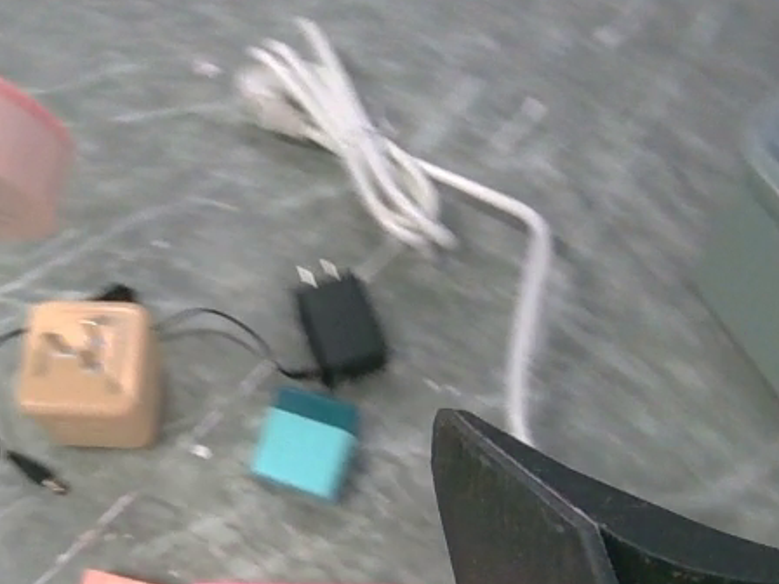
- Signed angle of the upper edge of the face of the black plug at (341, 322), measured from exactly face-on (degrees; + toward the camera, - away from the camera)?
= -26
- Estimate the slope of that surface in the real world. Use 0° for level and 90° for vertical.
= 1°.
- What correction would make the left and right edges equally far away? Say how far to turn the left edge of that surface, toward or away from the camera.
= 0°.
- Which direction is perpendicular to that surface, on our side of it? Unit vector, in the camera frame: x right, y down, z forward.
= [0.05, -0.47, -0.88]
